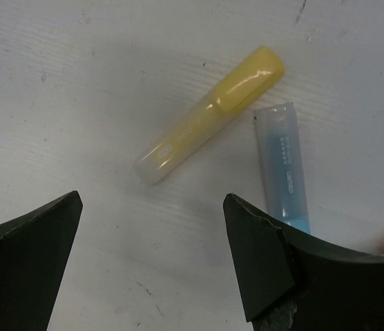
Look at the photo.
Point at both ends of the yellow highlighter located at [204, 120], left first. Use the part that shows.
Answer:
[140, 177] and [276, 55]
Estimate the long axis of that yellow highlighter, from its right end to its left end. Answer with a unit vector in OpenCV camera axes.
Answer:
(-0.73, 0.62, 0.28)
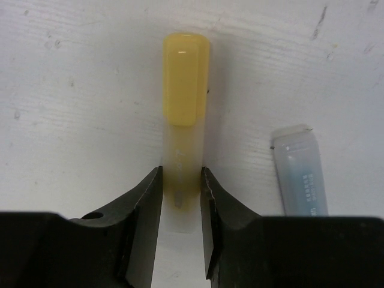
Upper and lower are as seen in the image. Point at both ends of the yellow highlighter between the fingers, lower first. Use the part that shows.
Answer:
[179, 212] and [188, 33]
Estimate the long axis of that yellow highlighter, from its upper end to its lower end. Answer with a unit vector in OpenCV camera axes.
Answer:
(-0.06, 0.93, 0.37)
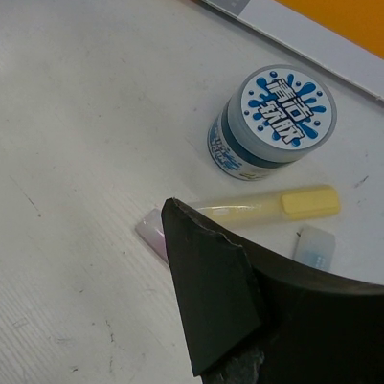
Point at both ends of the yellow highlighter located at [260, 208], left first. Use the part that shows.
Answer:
[192, 215] and [339, 200]
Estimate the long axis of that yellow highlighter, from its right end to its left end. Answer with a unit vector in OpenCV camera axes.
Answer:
(-0.98, 0.12, -0.16)
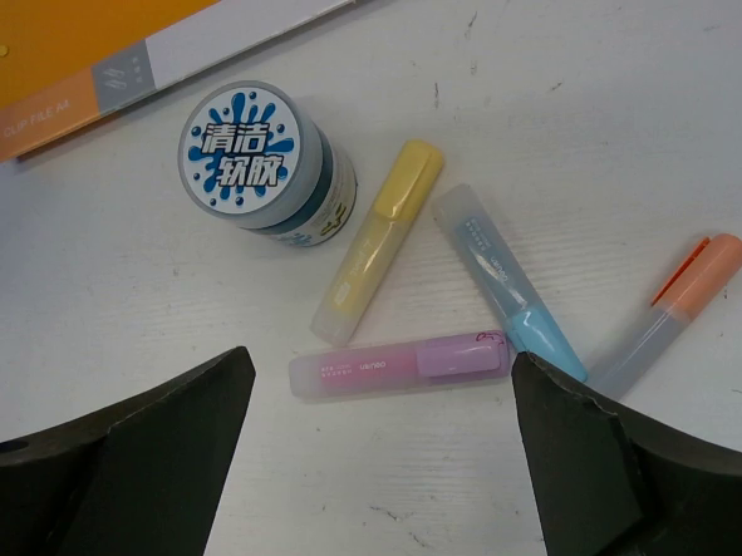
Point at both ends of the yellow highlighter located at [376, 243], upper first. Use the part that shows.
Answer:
[429, 144] and [324, 340]
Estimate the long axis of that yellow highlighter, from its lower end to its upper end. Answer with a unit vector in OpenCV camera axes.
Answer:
(0.47, -0.88, -0.10)
